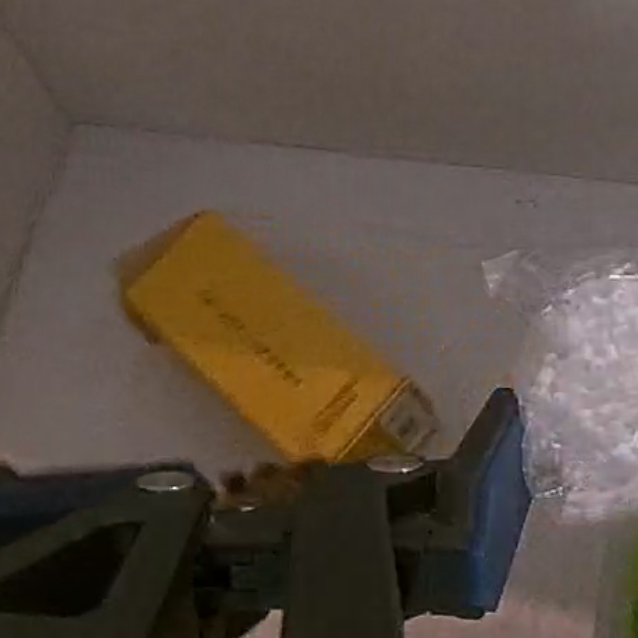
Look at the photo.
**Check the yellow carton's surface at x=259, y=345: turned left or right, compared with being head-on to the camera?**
left

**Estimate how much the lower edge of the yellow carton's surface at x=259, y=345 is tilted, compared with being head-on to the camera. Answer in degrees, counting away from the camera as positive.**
-24

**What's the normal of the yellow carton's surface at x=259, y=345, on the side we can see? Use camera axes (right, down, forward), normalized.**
(-0.31, -0.40, -0.86)

